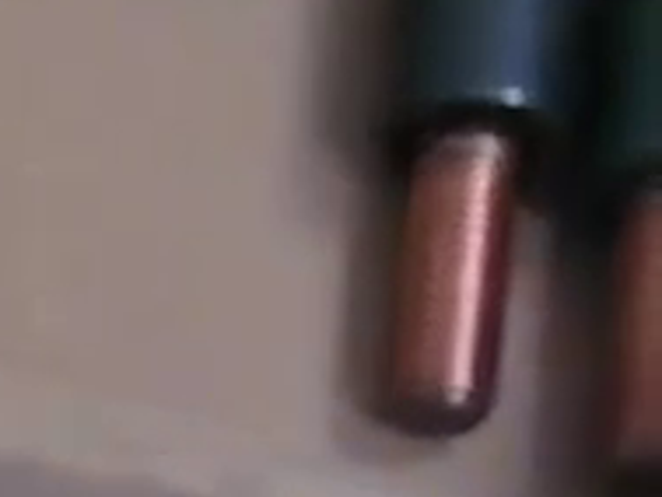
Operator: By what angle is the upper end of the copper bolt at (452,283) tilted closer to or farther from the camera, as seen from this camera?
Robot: 26 degrees farther from the camera.
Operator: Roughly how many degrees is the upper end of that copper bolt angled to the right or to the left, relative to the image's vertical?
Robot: 5 degrees to the right.
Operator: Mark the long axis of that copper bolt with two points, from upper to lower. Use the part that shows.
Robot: (465,130) and (438,434)
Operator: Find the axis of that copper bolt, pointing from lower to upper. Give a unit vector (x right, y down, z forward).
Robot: x=0.08, y=-0.89, z=0.45
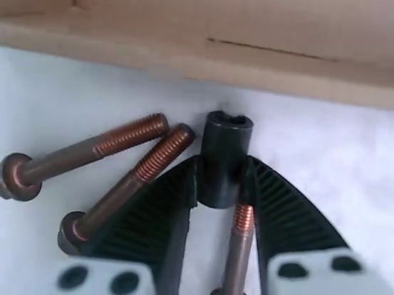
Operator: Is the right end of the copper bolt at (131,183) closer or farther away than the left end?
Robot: Closer.
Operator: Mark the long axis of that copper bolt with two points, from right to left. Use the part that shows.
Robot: (190,129) and (60,248)
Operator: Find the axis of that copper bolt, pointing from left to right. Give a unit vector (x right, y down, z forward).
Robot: x=0.70, y=-0.63, z=-0.34
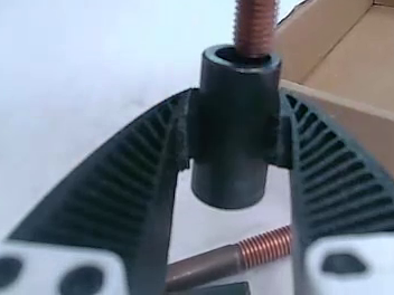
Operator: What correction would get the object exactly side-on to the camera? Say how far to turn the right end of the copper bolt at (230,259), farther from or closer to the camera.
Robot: Turn it 7 degrees closer to the camera.
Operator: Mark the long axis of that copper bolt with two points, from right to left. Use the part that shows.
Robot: (293,239) and (164,280)
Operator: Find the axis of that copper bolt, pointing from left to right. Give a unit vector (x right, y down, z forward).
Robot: x=0.97, y=-0.22, z=0.11
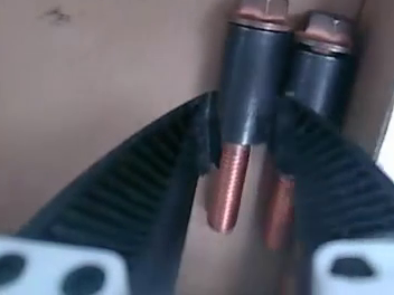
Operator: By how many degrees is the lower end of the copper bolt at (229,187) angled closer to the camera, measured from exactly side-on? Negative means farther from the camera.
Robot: -30
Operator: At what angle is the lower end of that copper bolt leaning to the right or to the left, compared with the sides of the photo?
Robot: 13 degrees to the left.
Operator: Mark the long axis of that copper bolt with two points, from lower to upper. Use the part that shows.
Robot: (219,232) and (238,144)
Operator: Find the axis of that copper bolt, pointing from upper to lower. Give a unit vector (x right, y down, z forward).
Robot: x=-0.17, y=0.88, z=0.44
